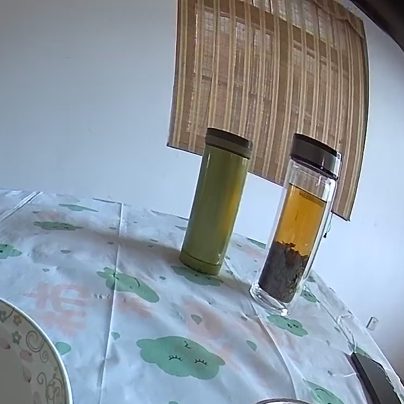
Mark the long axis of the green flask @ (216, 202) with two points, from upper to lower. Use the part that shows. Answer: (230, 132) and (197, 271)
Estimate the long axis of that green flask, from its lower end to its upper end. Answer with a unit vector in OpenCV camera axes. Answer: x=0.27, y=-0.95, z=-0.12
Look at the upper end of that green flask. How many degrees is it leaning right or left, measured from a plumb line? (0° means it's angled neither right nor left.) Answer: 0 degrees
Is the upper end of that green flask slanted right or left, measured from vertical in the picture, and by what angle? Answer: 13 degrees right
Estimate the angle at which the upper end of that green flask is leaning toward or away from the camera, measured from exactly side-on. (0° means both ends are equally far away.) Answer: 6 degrees toward
